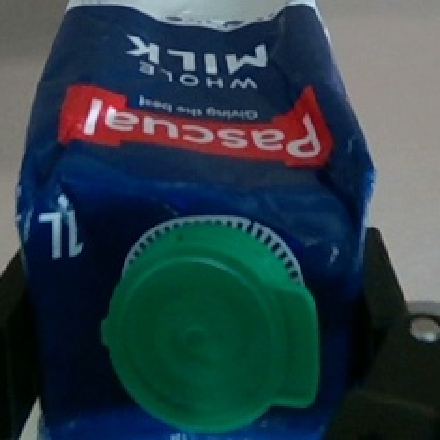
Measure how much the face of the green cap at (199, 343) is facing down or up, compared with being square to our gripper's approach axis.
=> 7 deg down
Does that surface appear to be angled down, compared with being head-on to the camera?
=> yes
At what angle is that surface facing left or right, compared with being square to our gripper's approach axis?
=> 3 deg left
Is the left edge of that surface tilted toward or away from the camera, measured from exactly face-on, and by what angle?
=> 8 deg away
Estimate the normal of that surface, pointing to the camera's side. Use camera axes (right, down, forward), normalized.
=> (-0.08, 0.52, -0.85)
